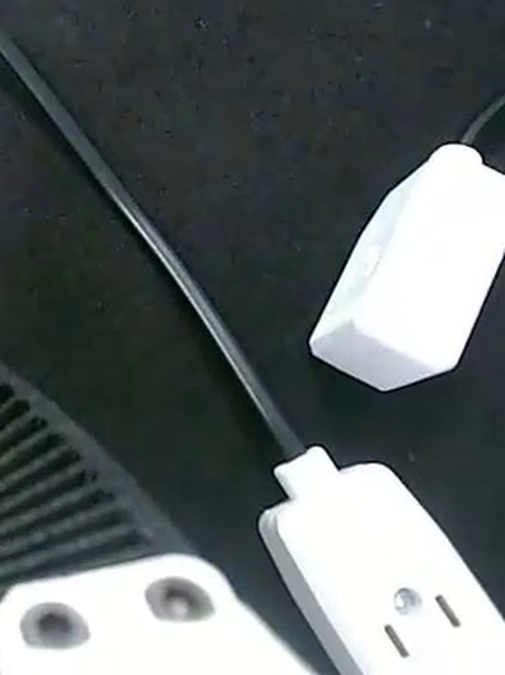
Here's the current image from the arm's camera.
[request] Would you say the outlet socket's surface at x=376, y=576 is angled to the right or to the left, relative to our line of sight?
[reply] right
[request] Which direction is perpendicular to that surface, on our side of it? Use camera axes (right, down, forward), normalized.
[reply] (0.13, -0.33, -0.94)
